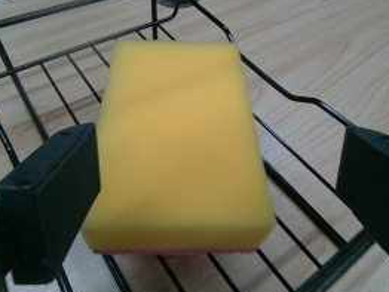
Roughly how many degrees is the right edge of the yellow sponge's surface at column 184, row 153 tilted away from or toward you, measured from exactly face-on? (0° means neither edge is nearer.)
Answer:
away from me by 2 degrees
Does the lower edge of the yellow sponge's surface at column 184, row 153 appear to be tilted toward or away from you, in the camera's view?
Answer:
toward me
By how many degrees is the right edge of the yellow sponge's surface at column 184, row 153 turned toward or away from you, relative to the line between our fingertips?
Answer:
away from me by 2 degrees
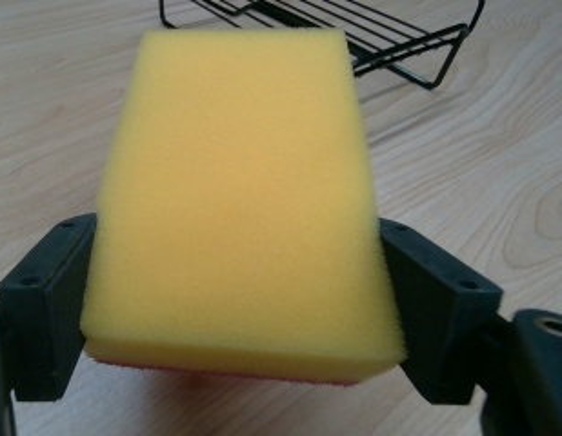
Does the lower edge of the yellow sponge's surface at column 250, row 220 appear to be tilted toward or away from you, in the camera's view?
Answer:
toward me
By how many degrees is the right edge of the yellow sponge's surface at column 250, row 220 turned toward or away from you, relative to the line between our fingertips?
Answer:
toward me by 3 degrees
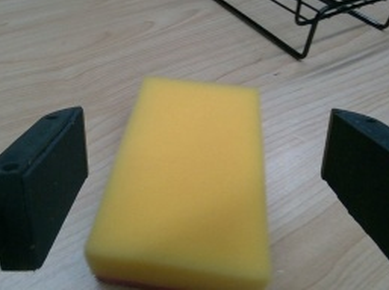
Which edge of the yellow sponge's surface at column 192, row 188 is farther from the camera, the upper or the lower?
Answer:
the upper edge
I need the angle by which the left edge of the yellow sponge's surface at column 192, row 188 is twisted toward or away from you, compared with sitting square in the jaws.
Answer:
toward me by 2 degrees
